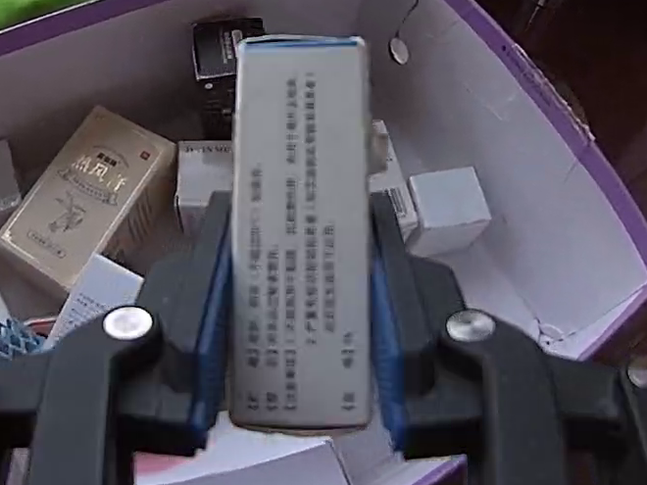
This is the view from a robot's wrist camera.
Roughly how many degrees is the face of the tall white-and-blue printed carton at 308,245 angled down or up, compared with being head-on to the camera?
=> Up by 8°
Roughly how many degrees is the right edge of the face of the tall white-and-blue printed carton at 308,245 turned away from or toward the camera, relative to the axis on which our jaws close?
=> Toward by 3°
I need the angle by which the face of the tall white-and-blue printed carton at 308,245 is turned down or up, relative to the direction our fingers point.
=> Up by 41°
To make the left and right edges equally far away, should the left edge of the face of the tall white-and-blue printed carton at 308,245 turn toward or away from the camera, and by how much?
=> Turn it toward the camera by 2°
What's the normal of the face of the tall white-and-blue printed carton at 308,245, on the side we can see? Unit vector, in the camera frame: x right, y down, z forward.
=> (-0.02, -0.14, -0.99)
